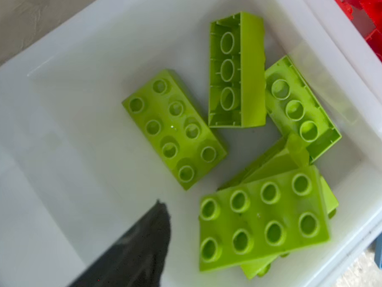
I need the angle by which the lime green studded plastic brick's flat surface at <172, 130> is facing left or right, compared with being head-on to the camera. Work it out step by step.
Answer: Normal (right, down, forward): x=-0.20, y=0.17, z=-0.96
Result: 15° left
